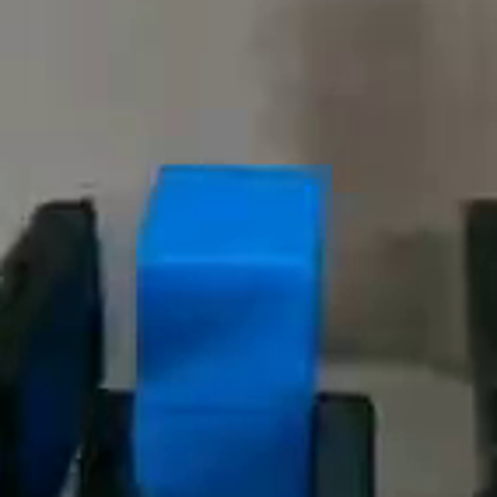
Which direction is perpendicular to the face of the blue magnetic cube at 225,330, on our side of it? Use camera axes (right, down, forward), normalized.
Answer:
x=-0.07, y=0.53, z=-0.85
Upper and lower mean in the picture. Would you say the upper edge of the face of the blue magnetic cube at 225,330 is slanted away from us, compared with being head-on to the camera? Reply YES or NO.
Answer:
NO
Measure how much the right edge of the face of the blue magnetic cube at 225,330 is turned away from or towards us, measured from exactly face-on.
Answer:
6° towards
